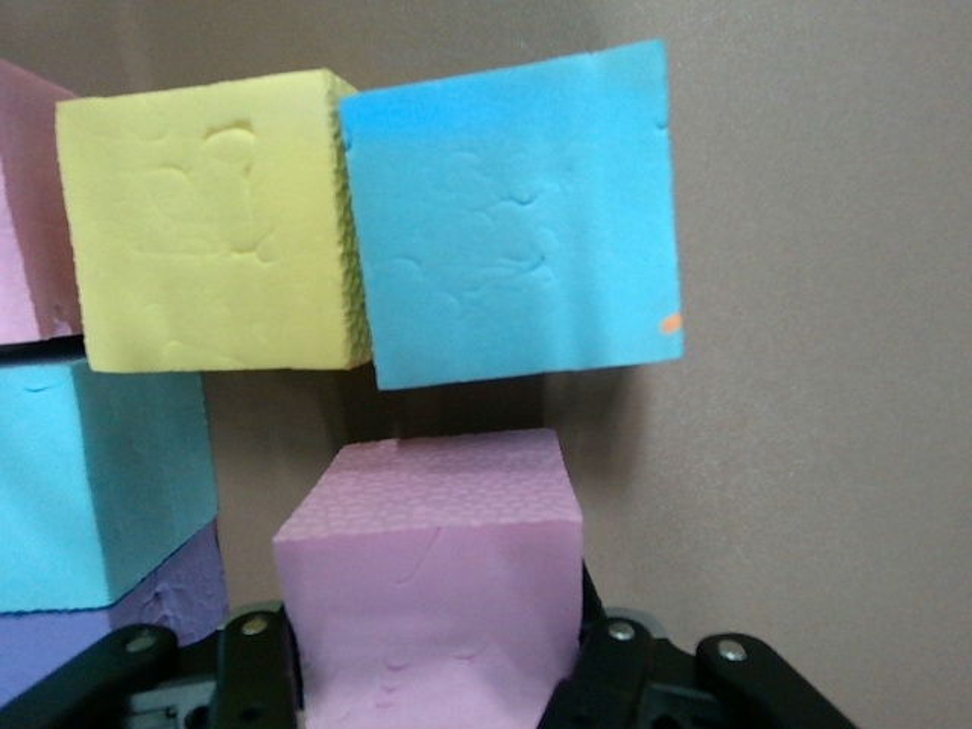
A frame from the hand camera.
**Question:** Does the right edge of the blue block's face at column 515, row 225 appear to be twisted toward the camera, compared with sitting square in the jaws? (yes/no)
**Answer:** Yes.

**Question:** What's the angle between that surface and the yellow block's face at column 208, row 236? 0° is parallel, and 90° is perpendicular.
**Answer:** 1°.

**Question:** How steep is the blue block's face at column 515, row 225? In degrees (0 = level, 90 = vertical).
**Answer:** 1°.

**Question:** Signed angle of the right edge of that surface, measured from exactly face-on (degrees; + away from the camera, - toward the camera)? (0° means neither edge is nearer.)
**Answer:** -6

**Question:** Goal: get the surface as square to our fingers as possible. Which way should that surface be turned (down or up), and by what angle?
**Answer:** Turn it 6° up.

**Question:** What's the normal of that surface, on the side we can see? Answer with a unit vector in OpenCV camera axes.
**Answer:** [-0.15, 0.18, -0.97]

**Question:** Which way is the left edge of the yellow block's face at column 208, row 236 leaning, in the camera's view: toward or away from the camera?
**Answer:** Away from the camera.

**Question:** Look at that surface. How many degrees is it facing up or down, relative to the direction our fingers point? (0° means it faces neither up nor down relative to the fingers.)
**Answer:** 5° down.

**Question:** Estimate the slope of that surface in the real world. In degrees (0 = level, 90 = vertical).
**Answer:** 0°.

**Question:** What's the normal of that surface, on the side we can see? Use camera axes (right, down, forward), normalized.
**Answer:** [-0.14, 0.17, -0.97]

